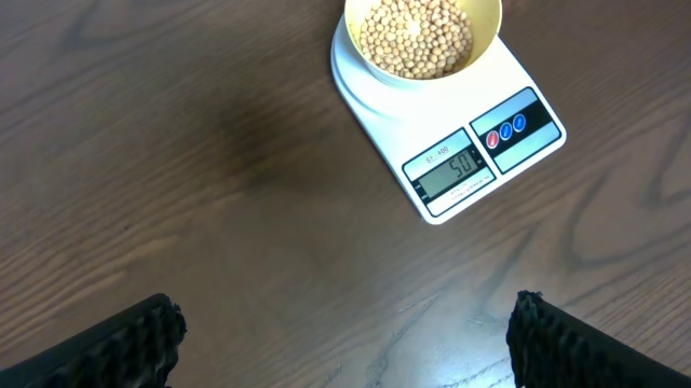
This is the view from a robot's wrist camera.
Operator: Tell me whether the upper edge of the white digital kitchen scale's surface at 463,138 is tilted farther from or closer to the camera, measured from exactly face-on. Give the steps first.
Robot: Normal (right, down, forward): x=0.01, y=-0.08, z=-1.00
Result: Farther.
